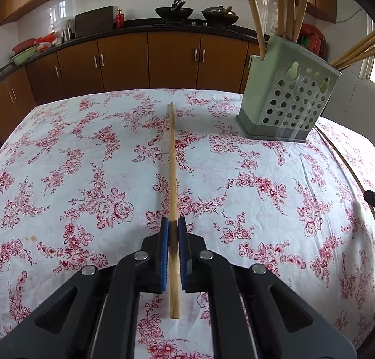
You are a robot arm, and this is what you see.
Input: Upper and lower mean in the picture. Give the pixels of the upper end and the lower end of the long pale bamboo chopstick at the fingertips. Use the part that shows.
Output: (171,102) and (175,318)
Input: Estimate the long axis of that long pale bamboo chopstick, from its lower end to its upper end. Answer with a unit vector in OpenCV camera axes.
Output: [-0.06, -0.79, 0.61]
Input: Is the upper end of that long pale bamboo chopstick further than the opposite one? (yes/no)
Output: yes
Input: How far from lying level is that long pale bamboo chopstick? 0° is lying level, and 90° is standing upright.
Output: 0°
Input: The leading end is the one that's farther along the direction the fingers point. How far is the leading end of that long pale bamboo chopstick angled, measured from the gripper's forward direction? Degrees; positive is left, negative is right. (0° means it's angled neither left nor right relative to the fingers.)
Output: 1
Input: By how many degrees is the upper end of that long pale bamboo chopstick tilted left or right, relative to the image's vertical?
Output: 1° left
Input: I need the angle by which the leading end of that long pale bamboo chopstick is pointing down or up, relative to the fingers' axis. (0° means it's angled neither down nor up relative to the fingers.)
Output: 37° up
